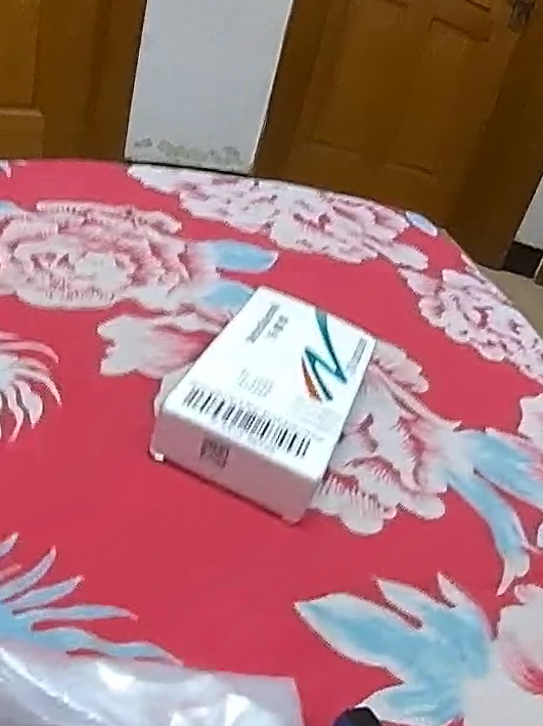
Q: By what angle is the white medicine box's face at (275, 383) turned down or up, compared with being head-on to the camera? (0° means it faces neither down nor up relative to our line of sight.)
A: 53 deg up
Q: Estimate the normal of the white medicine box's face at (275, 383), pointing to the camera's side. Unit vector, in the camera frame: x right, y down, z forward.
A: [0.28, -0.78, -0.56]
